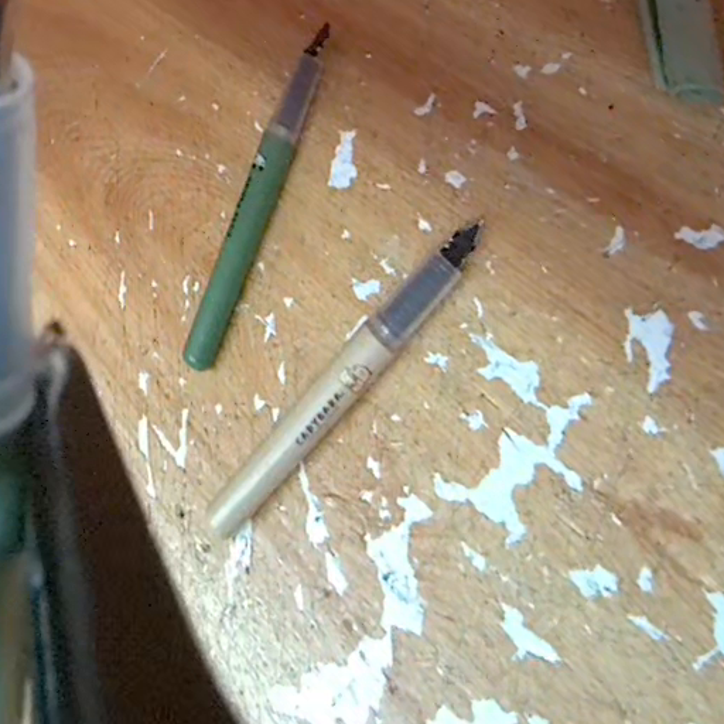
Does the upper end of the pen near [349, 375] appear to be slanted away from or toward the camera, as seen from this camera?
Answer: Toward
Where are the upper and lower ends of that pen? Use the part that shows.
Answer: [480, 226] and [213, 529]
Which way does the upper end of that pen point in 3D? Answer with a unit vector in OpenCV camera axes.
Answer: (0.69, -0.70, -0.21)
